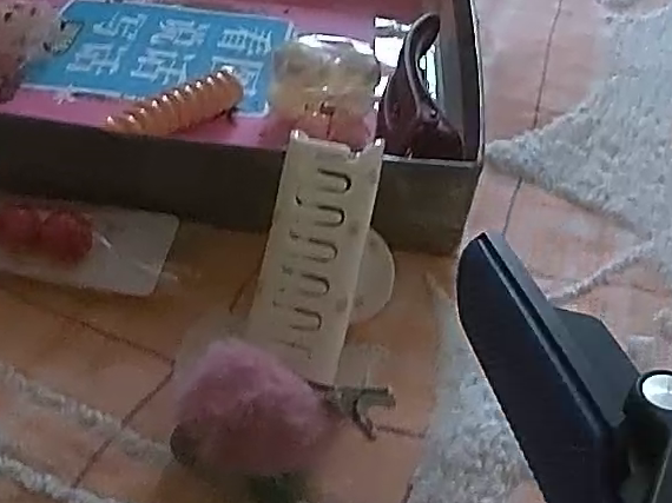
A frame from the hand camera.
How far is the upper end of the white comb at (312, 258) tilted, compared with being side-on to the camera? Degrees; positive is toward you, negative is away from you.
-7
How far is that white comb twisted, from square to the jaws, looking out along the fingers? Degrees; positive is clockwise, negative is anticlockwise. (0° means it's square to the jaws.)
15
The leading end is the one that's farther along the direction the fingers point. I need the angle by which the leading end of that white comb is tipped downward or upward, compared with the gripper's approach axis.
54 degrees up
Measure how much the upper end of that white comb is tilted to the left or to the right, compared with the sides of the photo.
11 degrees right
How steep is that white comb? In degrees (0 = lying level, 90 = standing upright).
34 degrees
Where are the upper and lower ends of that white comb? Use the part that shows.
(334, 135) and (287, 379)
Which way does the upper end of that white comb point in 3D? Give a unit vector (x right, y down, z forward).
(0.17, -0.98, 0.13)
